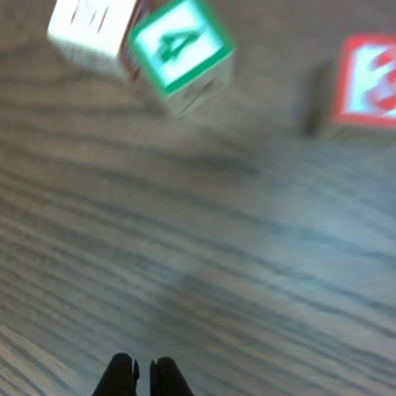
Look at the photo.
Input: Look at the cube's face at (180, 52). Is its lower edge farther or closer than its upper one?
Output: Closer.
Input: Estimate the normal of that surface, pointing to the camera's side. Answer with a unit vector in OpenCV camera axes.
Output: (-0.06, -0.08, -0.99)
